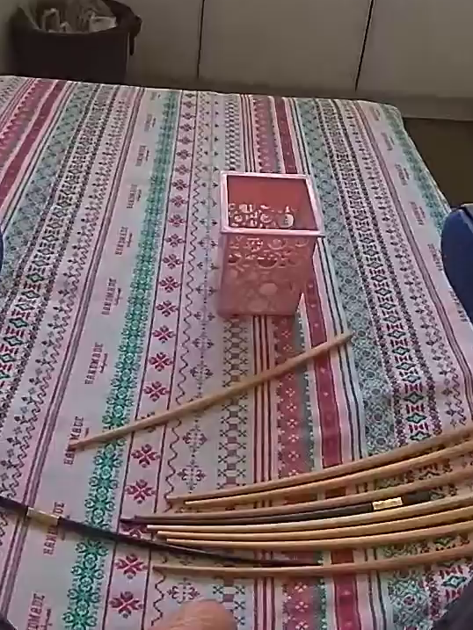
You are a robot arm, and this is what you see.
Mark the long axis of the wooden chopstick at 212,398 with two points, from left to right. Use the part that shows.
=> 67,447 and 352,334
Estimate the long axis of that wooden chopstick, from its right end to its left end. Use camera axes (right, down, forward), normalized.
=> (-0.86, 0.34, -0.38)
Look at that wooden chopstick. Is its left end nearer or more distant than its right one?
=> nearer
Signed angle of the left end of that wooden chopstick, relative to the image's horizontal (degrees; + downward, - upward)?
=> 22
